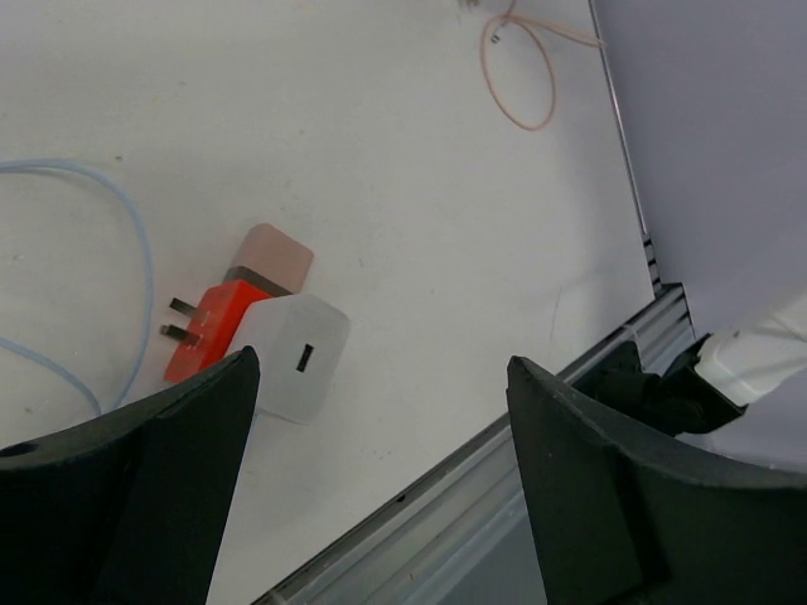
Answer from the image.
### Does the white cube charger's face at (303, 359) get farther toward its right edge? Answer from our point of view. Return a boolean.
True

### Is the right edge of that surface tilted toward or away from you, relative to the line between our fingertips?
Away.

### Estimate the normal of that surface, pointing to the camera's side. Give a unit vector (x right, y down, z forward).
x=0.61, y=-0.06, z=-0.79

